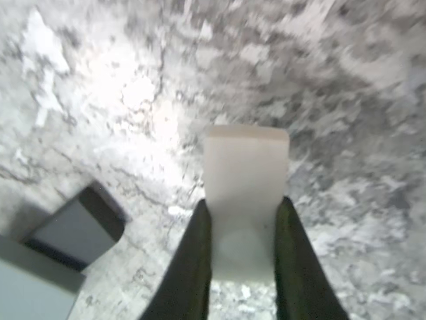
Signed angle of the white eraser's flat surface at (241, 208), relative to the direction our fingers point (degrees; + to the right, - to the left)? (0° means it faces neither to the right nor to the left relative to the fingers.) 2
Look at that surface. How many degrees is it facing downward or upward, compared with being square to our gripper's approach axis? Upward by 23°
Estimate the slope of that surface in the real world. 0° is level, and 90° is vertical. 4°
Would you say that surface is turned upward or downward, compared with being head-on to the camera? Downward
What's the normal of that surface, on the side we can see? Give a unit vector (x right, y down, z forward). x=-0.07, y=0.39, z=-0.92
